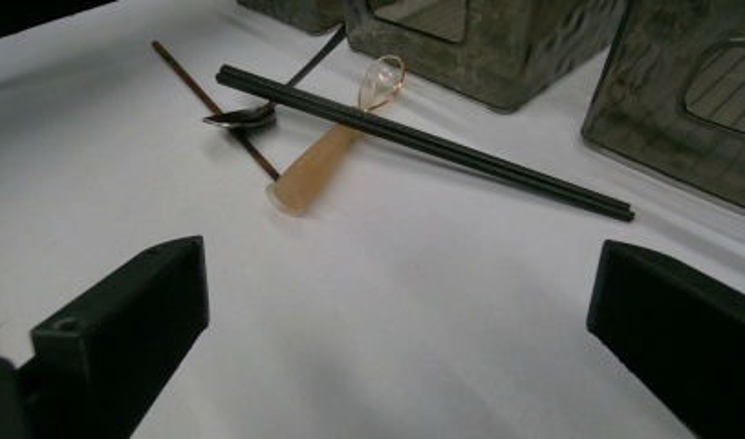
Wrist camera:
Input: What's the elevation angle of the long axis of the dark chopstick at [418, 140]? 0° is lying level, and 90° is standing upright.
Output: 7 degrees
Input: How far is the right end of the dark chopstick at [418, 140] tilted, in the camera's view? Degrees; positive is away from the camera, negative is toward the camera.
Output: -19
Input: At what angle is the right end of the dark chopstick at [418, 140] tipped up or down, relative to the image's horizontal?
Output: down by 19 degrees
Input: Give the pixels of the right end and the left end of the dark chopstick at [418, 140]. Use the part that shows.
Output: [635, 215] and [217, 73]
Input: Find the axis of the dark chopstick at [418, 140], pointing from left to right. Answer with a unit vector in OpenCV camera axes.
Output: (0.88, 0.38, -0.29)
